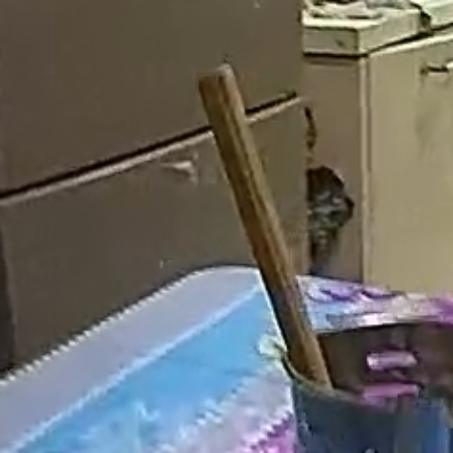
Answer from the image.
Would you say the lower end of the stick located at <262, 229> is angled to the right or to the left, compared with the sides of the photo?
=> to the right
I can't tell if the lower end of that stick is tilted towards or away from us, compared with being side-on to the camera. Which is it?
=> away from us
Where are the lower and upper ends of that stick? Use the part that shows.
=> <317, 389> and <211, 69>
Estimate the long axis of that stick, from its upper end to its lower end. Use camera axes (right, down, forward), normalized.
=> x=0.31, y=0.93, z=0.19
